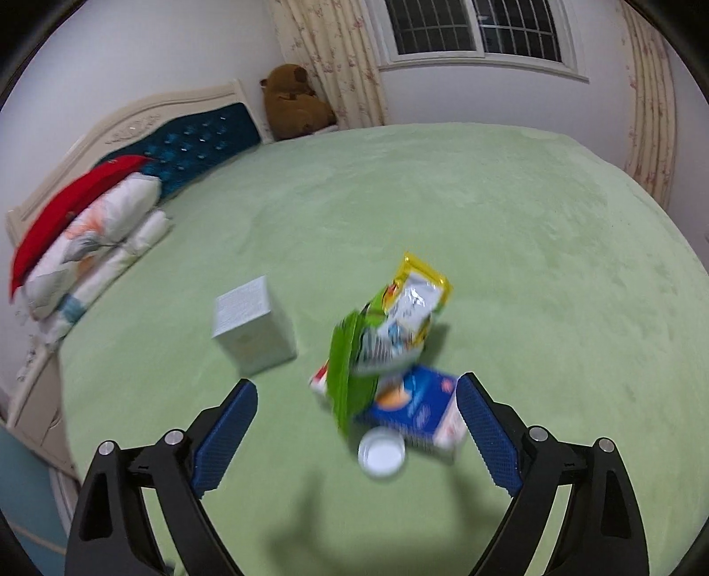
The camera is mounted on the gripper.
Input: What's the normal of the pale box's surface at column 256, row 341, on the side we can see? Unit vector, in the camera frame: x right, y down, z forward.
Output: (0.31, 0.54, -0.78)
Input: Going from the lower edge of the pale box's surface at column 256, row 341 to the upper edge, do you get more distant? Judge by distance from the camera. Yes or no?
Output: No.
